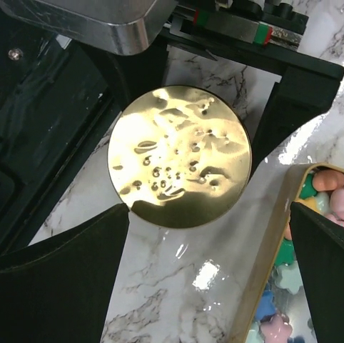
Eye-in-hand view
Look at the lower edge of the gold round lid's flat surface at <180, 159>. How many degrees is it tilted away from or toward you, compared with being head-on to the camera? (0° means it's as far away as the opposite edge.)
2 degrees toward me
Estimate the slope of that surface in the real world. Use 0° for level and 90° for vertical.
1 degree
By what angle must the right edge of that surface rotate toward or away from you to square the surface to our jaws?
turn it 2 degrees away from me
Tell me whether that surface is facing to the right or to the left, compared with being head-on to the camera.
to the left
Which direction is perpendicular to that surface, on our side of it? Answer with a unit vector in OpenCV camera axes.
x=-0.20, y=0.00, z=-0.98
